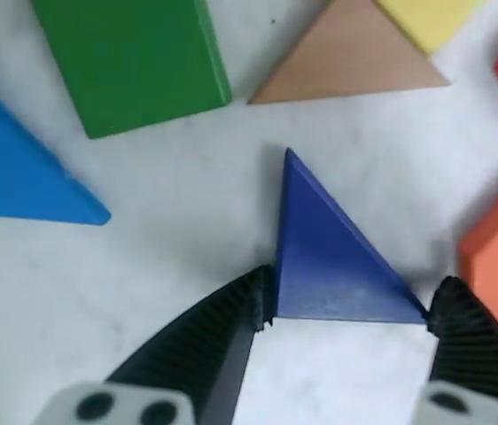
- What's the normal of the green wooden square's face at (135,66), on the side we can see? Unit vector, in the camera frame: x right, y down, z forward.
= x=0.02, y=0.36, z=-0.93
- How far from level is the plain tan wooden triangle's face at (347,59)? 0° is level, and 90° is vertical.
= 2 degrees
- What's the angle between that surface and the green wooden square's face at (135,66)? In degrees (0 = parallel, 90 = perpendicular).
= 1 degree
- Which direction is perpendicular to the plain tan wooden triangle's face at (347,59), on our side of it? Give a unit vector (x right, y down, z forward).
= x=0.01, y=0.38, z=-0.92
